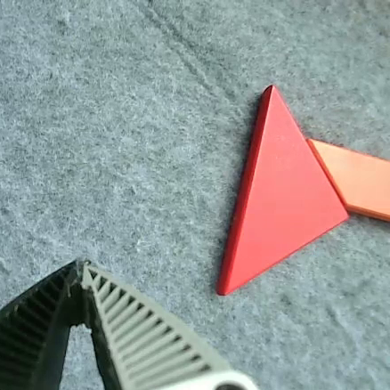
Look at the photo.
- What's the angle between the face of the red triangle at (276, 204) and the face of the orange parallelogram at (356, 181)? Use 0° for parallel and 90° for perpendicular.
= 1 degree
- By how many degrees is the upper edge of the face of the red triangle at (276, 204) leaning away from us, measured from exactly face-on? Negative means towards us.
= 9
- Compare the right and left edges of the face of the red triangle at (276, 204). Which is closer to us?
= the left edge
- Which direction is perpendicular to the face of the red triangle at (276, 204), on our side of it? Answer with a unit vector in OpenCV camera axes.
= x=0.33, y=-0.16, z=-0.93
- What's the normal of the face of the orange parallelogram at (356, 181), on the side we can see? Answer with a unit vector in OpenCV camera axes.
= x=0.34, y=-0.16, z=-0.93
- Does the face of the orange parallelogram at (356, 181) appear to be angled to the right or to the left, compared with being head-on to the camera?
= to the right
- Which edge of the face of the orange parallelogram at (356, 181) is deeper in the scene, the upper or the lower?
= the upper edge
